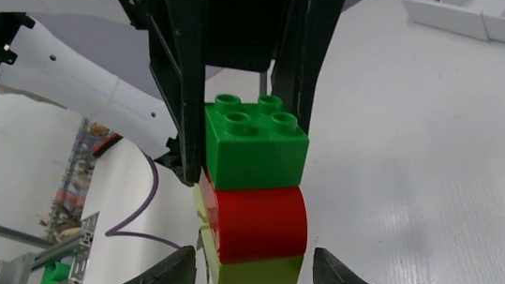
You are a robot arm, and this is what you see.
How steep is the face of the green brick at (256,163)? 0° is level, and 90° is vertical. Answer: 84°
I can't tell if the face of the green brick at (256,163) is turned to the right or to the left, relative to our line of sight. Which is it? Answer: To the right
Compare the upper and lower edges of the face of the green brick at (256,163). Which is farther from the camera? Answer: The lower edge
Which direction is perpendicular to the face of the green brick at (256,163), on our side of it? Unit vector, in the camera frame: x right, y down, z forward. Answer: (0.21, 0.51, -0.84)
